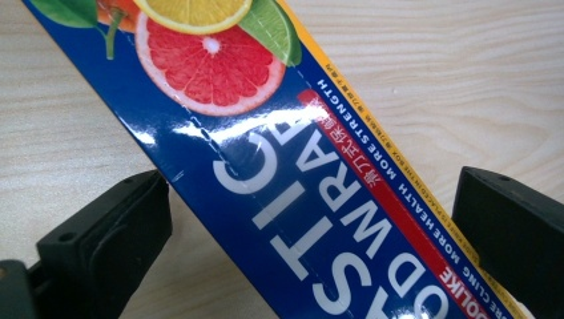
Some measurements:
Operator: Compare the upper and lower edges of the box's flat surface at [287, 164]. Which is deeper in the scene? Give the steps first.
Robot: Normal (right, down, forward): [0.27, -0.17, -0.95]
Result: Upper
